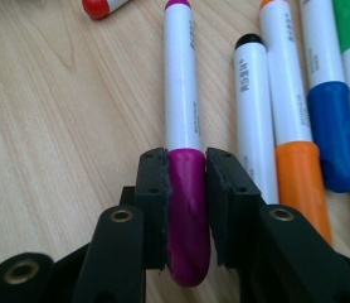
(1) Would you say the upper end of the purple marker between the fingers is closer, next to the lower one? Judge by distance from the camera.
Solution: No
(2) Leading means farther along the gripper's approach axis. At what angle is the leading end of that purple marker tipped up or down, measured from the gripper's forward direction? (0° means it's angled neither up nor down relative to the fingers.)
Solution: 47° up
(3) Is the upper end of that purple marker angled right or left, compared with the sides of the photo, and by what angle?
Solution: 4° left
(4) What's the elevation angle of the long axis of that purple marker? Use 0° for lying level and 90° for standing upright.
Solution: 3°
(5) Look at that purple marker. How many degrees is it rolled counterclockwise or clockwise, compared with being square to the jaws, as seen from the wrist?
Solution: 2° counterclockwise
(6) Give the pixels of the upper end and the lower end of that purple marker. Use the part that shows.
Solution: column 174, row 0 and column 193, row 285
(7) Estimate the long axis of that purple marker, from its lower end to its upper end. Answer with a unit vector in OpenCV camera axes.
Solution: (-0.05, -0.91, 0.42)
